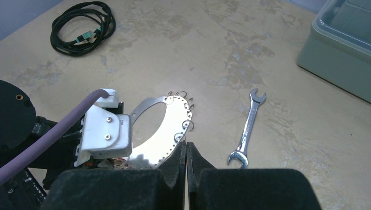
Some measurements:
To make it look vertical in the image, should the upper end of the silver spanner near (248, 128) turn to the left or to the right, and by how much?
turn it to the left by 17 deg
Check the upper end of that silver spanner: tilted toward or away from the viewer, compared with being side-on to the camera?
away from the viewer
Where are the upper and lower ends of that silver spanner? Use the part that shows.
(260, 89) and (236, 167)
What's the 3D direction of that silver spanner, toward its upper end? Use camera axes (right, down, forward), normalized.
x=0.40, y=-0.83, z=0.39
